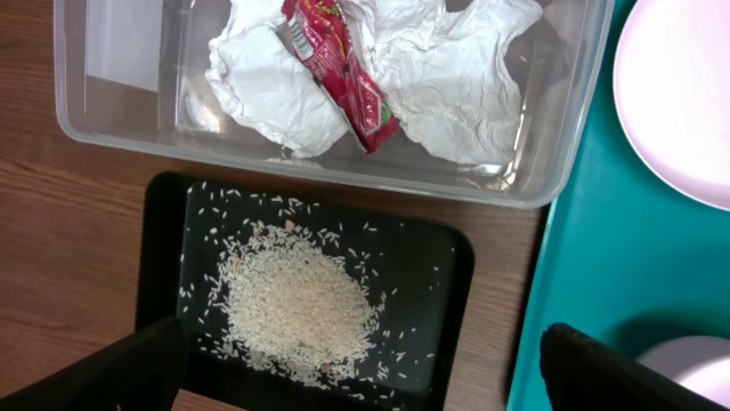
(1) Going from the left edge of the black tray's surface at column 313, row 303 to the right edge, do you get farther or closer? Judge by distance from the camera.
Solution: closer
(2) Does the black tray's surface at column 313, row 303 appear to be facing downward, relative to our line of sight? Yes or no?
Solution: yes
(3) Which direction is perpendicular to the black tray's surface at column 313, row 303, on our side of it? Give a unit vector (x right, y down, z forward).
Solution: [-0.21, 0.10, -0.97]
